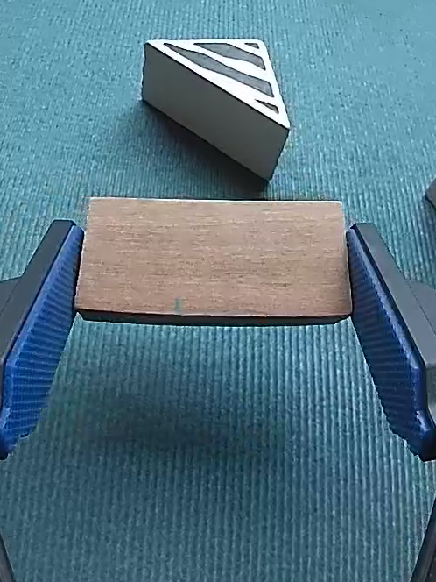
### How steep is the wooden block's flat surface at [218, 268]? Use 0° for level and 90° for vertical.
12 degrees

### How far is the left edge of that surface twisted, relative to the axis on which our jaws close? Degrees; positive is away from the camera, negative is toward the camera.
0

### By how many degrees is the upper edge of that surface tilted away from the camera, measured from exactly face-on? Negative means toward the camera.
15

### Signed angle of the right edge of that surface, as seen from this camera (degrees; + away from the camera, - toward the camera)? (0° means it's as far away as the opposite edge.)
2

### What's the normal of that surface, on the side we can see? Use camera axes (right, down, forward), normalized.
[0.03, -0.22, -0.98]

